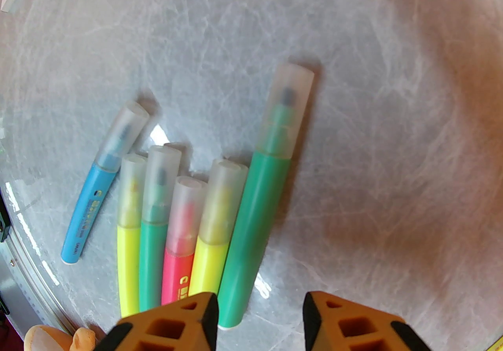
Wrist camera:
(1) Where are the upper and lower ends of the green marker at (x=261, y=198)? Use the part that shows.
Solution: (x=297, y=65) and (x=222, y=328)
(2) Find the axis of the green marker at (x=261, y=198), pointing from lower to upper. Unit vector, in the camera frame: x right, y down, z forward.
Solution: x=0.26, y=-0.95, z=-0.19
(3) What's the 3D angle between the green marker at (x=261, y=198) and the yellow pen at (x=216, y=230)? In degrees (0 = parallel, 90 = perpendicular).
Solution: 2 degrees
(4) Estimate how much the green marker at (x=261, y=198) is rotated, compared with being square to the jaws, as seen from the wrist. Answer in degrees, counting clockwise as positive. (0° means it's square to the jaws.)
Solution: 16
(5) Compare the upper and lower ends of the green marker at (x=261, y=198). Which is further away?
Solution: lower
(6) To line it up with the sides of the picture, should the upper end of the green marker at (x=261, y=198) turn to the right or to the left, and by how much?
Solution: turn it 16 degrees left
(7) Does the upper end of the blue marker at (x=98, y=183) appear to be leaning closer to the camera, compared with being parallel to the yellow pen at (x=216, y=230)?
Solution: yep
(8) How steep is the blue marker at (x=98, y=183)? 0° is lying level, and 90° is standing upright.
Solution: 0 degrees
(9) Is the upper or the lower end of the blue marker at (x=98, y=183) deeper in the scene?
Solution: lower
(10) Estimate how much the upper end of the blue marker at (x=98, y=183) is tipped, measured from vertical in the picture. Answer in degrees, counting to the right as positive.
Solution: 24
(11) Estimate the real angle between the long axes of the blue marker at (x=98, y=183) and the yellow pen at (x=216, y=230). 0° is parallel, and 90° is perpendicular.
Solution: 27 degrees
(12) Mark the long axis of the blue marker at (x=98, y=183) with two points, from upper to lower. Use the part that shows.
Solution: (x=139, y=104) and (x=67, y=264)
